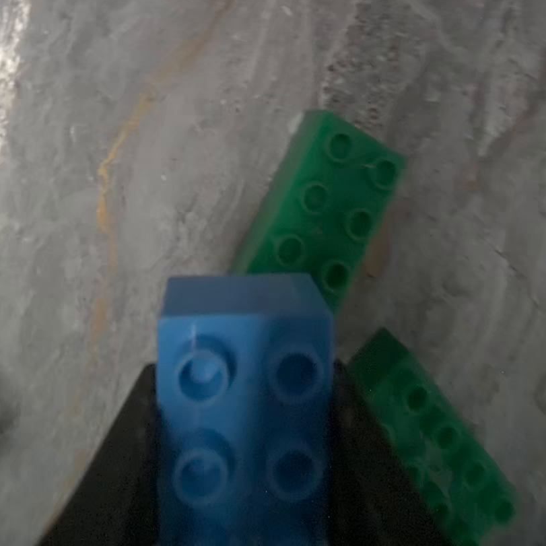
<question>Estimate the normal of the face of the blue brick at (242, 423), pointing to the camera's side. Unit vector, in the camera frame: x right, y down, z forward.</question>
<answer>[0.16, 0.25, -0.95]</answer>
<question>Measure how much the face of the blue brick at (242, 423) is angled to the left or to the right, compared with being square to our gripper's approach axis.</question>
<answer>8° right</answer>
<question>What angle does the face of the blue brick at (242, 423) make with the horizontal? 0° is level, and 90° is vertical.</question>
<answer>5°</answer>
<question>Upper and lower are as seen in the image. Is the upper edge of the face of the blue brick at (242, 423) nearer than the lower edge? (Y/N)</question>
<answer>Y</answer>
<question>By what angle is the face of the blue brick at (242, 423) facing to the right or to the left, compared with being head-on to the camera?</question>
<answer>7° right</answer>
